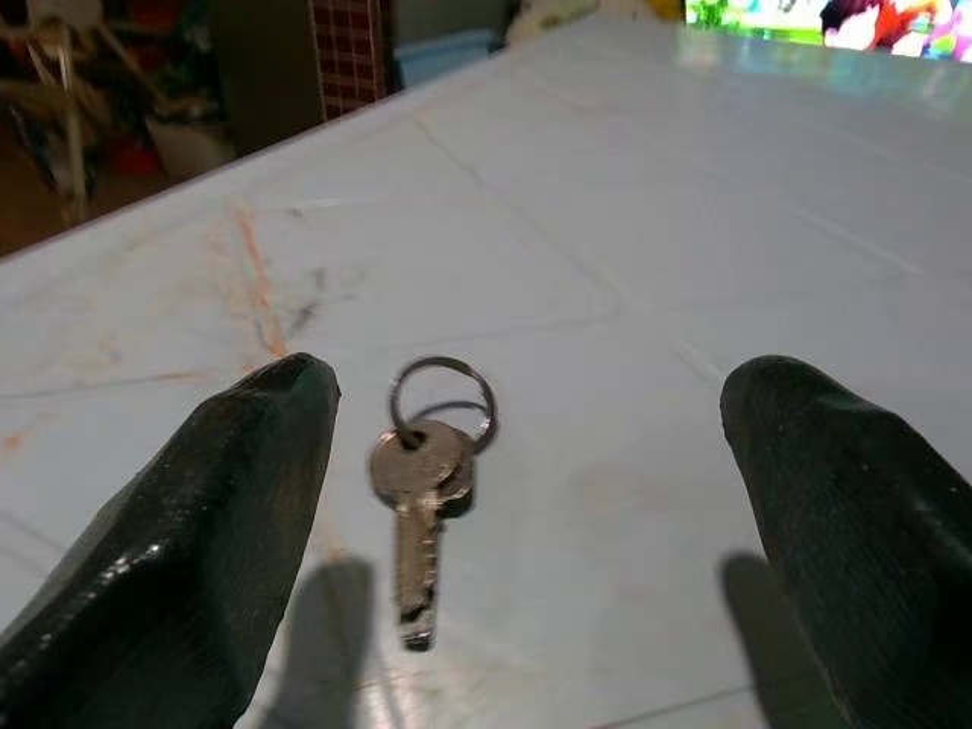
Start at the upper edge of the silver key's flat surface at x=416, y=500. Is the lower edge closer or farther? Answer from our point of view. Closer
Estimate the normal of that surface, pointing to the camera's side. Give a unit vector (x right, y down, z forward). (-0.04, -0.74, -0.67)
